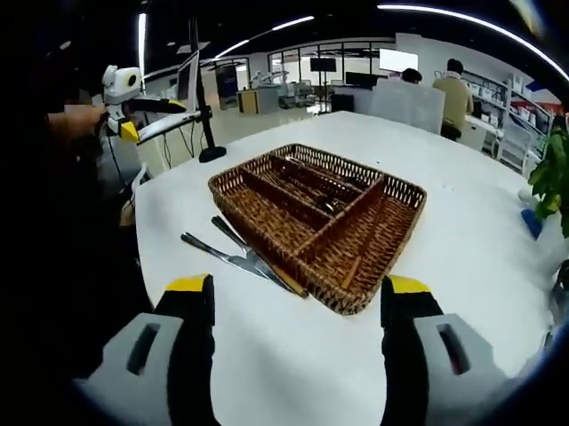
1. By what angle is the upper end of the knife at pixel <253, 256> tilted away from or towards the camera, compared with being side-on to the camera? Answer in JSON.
{"direction": "away", "degrees": 39}
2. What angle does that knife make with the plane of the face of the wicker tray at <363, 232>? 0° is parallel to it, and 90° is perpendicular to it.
0 degrees
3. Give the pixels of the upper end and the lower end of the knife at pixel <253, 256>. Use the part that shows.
<215, 215> and <294, 294>
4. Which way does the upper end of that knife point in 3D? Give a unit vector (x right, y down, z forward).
x=-0.67, y=-0.44, z=0.60
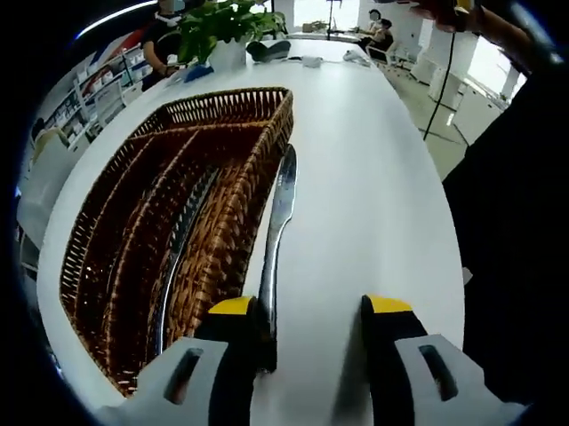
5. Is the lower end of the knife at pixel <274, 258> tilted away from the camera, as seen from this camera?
no
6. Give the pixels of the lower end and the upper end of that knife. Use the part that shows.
<264, 370> and <290, 145>
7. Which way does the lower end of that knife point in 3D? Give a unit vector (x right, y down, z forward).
x=-0.10, y=0.84, z=-0.53
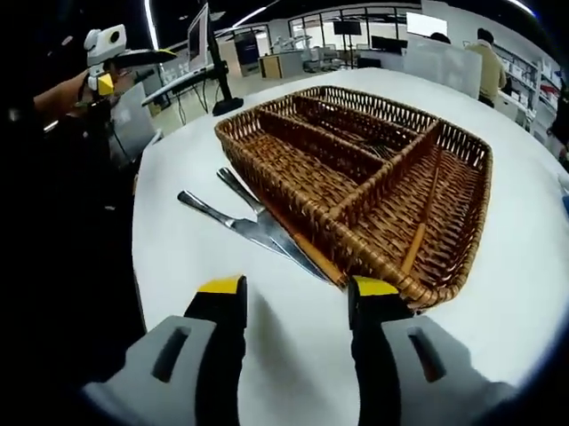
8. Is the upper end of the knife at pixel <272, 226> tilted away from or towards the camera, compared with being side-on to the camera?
away
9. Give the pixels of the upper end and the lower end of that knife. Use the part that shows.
<222, 167> and <324, 283>
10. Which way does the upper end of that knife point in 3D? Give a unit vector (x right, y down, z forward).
x=-0.57, y=-0.56, z=0.60
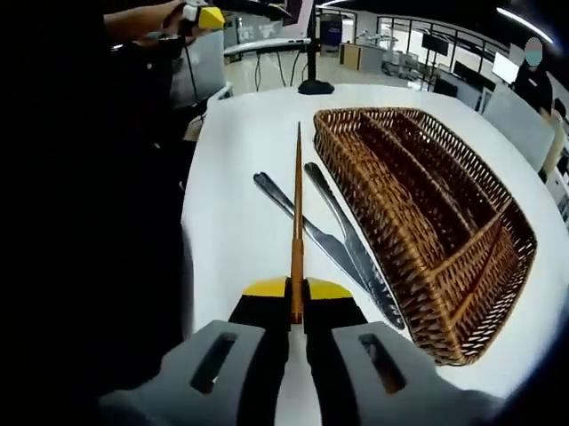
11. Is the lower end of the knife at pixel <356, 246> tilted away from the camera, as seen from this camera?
no
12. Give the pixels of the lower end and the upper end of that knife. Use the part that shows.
<397, 331> and <308, 162>
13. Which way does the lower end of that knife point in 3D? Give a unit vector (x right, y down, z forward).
x=0.28, y=0.77, z=-0.58
